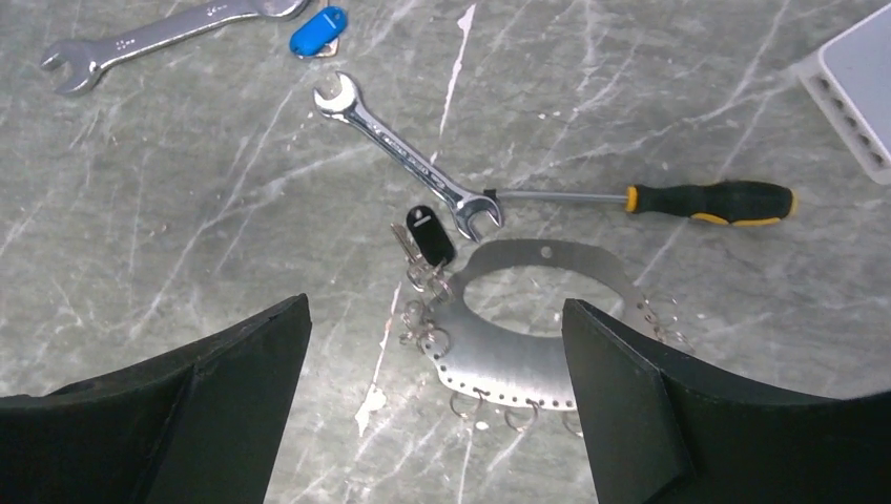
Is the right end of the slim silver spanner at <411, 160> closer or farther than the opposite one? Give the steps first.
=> Ends: right <495, 231>; left <320, 82>
Axis, left to right (right, down, forward): x=0.75, y=0.65, z=-0.10
Result: Closer
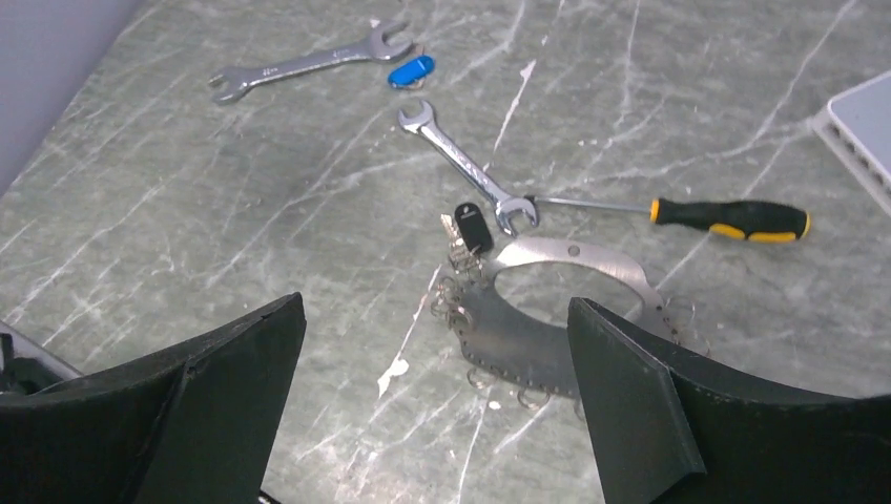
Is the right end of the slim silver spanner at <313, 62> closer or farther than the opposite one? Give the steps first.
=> Ends: right <411, 37>; left <208, 89>
Axis, left to right (right, down, forward): x=0.97, y=-0.18, z=-0.16
Result: Closer
